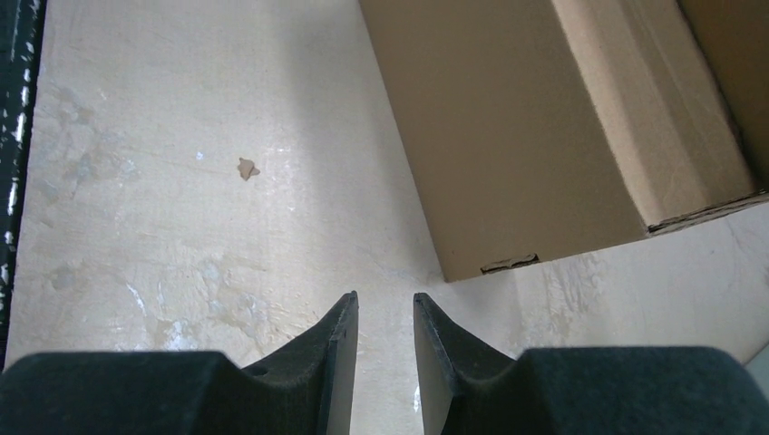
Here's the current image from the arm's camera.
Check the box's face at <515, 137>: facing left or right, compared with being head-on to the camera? Left
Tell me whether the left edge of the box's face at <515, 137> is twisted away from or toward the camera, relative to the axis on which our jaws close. Away
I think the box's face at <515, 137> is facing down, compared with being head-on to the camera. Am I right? Yes
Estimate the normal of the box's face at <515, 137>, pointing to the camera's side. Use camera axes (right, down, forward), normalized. x=-0.94, y=0.21, z=-0.27
